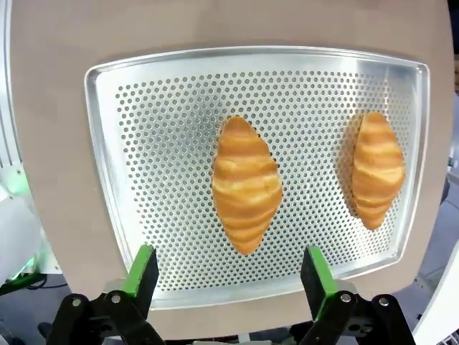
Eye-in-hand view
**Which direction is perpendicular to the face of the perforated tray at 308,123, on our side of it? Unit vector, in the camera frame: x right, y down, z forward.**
x=0.11, y=0.31, z=-0.94

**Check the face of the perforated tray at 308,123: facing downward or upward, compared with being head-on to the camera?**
down

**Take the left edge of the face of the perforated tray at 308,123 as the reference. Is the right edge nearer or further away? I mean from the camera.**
further away

